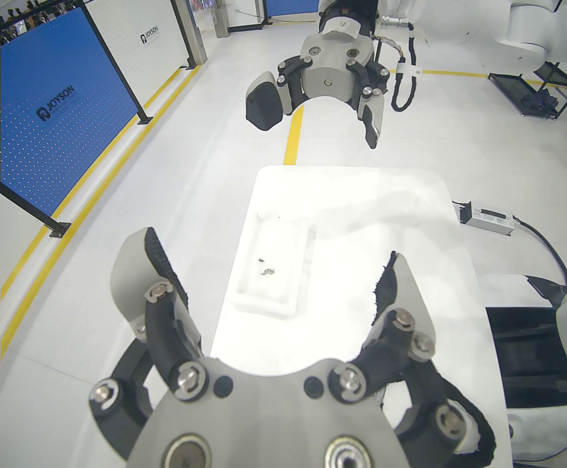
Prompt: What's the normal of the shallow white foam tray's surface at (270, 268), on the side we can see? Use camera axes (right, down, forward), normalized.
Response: x=-0.08, y=-0.55, z=-0.83

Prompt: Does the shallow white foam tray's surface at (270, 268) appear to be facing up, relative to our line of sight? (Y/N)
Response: Y

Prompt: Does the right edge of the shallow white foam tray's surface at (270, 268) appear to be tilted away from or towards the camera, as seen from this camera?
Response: towards

